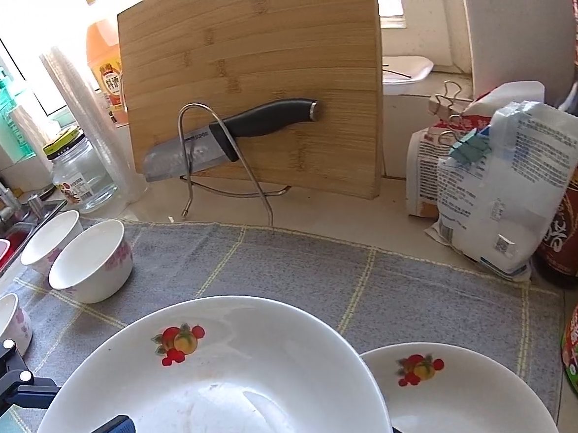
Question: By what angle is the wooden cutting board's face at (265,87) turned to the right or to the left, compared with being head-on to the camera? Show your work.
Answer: Normal (right, down, forward): x=-0.57, y=0.26, z=-0.78
Result: to the left by 38°

